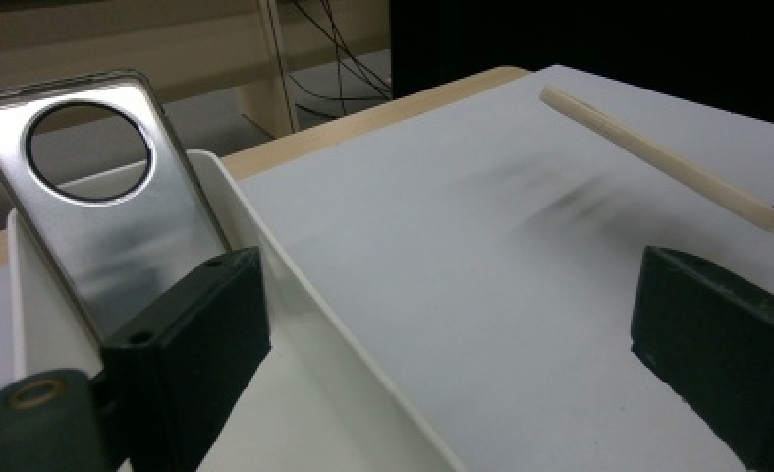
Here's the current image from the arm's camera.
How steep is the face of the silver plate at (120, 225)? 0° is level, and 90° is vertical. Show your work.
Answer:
Normal (right, down, forward): x=0.49, y=-0.04, z=-0.87
Up: x=-0.06, y=-0.77, z=-0.63
Result: 56 degrees
